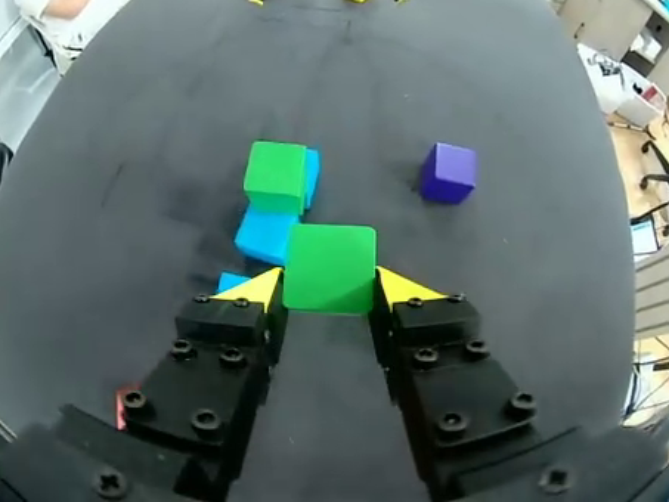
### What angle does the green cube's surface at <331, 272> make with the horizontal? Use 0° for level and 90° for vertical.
3 degrees

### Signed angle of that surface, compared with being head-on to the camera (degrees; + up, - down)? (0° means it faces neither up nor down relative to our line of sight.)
7

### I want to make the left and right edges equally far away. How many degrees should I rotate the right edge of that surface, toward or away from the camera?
0 degrees

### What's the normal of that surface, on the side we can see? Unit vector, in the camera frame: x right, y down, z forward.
[0.02, -0.19, -0.98]

